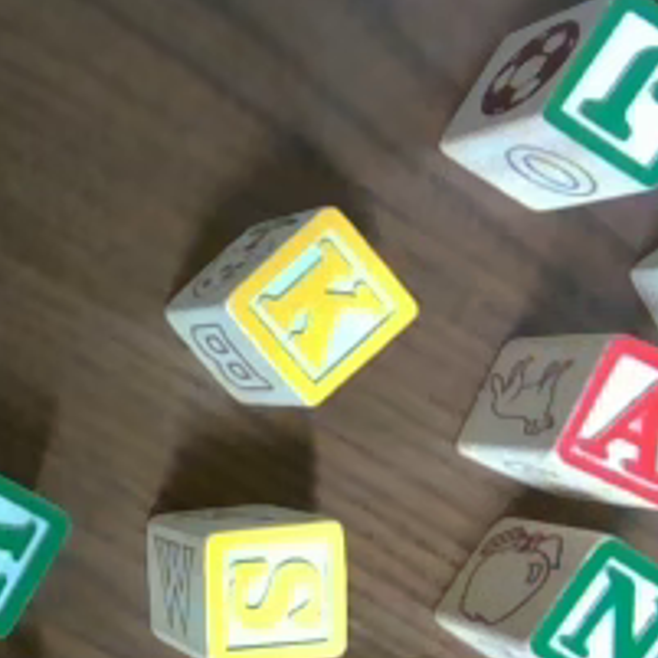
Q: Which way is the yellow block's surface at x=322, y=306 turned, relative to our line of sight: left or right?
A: right
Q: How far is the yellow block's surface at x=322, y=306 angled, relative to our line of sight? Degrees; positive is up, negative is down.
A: 3
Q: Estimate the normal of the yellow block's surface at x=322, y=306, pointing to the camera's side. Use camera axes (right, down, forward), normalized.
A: [0.52, -0.03, -0.86]
